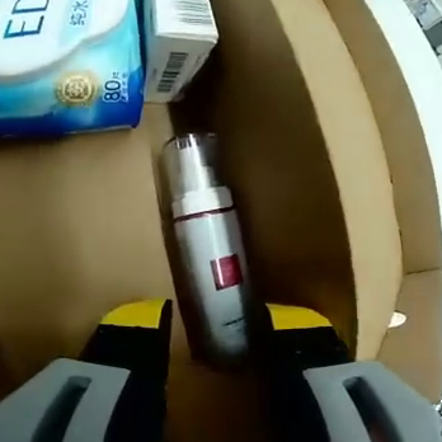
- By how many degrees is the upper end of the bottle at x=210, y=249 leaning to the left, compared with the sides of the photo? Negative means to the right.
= 13
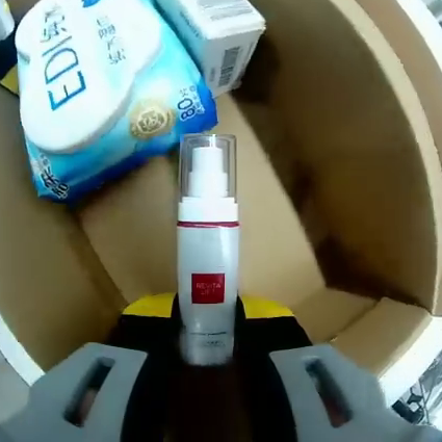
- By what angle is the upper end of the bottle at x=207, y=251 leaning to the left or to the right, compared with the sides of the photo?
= left by 1°
